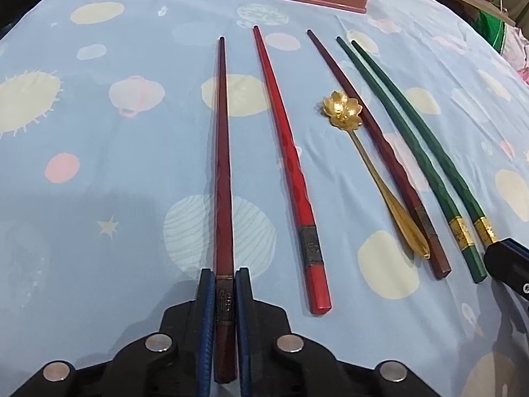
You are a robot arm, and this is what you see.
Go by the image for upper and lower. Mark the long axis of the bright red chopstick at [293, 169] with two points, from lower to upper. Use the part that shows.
[322, 314] and [254, 26]

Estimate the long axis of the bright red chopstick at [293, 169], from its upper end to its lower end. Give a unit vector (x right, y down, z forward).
[0.12, 0.81, -0.58]

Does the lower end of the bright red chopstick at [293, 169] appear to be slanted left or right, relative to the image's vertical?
Right

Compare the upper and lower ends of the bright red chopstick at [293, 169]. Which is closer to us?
Lower

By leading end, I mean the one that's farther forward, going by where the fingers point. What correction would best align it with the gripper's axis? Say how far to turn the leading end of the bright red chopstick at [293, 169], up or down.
Turn it 37° down

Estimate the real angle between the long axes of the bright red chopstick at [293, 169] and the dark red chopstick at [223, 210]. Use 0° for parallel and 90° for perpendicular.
3°

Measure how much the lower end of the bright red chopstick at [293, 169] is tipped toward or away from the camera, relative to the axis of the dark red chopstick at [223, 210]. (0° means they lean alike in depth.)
3° away

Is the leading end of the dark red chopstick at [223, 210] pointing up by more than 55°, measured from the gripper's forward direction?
No

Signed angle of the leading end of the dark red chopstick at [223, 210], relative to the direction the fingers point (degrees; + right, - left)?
-1

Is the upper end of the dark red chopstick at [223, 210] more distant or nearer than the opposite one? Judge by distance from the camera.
More distant

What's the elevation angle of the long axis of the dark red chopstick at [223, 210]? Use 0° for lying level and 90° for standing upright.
3°

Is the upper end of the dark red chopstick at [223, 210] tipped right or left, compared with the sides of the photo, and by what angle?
1° left

